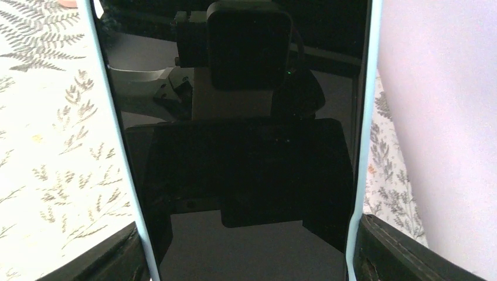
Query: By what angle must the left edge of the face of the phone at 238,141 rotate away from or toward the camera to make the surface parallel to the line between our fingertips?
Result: Turn it away from the camera by 5 degrees.
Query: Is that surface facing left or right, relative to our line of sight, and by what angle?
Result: Right by 1 degree.
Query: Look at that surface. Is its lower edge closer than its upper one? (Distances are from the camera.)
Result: No.
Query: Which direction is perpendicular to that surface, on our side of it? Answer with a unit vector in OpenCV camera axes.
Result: (0.06, 0.30, -0.95)
